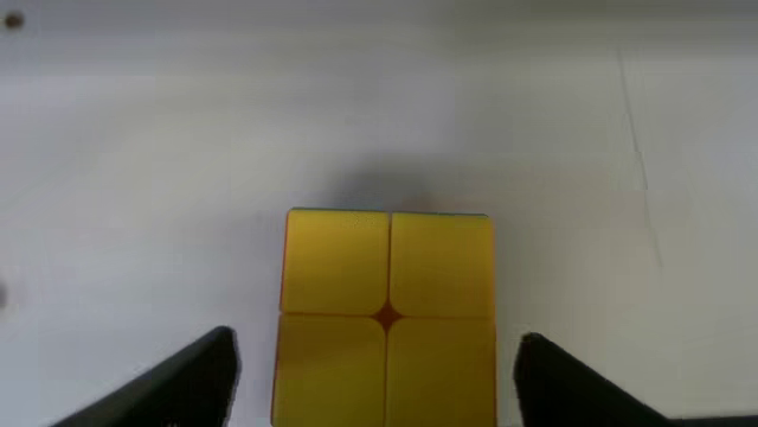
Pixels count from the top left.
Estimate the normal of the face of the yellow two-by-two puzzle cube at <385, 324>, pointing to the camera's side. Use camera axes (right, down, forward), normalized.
[0.05, -0.24, -0.97]
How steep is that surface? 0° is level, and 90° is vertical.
1°
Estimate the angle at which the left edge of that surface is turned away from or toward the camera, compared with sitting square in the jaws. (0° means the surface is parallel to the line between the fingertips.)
2° toward the camera
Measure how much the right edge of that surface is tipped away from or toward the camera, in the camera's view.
4° away from the camera
